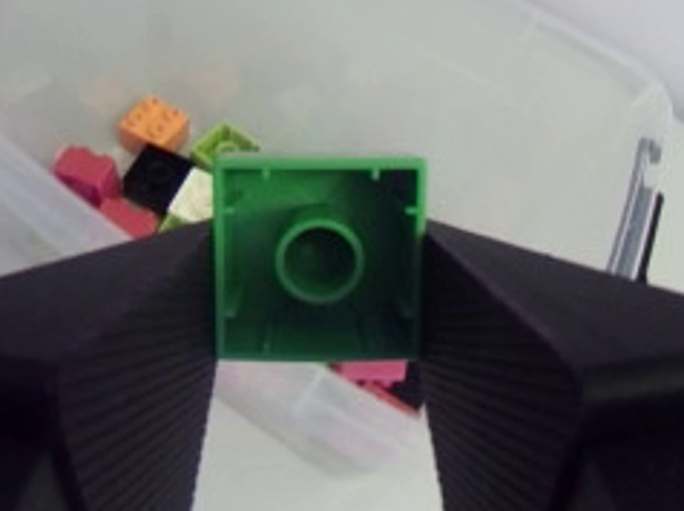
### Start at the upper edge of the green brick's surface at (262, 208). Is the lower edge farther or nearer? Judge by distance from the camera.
farther

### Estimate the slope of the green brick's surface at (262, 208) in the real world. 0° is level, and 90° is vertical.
41°

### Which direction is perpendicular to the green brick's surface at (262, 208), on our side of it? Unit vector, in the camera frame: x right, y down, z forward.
[0.13, 0.22, -0.97]

